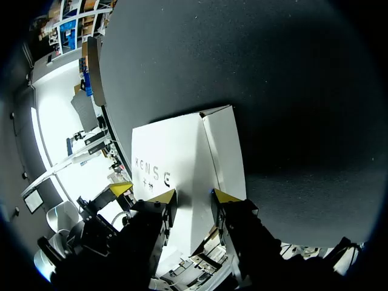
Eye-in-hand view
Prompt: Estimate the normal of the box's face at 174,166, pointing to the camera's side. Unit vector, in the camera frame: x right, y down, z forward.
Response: (-0.72, 0.00, -0.69)

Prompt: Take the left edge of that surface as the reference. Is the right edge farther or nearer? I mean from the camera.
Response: Nearer.

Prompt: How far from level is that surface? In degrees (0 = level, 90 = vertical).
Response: 24°.

